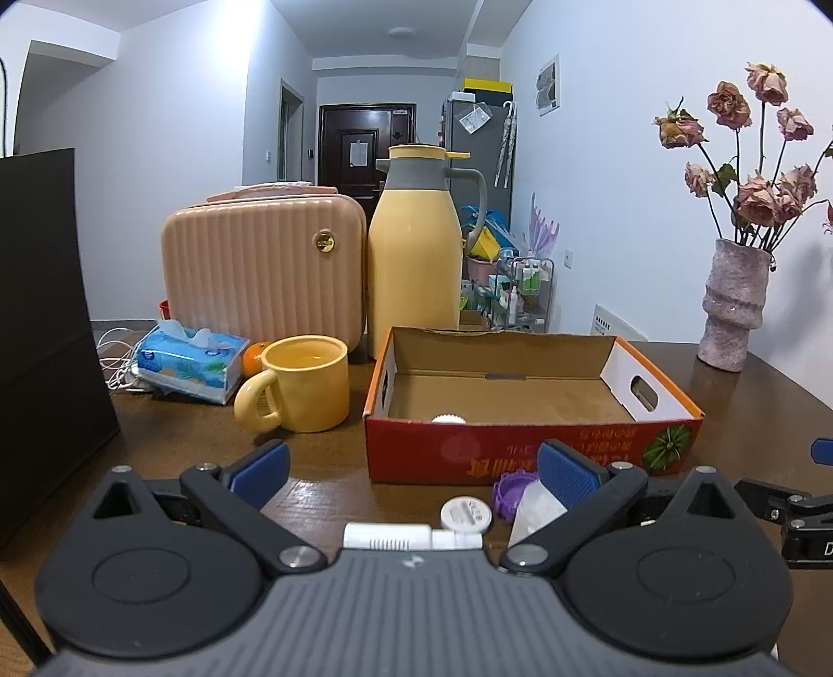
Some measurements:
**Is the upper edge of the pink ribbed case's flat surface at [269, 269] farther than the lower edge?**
no

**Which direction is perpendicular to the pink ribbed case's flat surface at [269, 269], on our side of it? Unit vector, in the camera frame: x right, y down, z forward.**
[0.08, 0.35, -0.93]

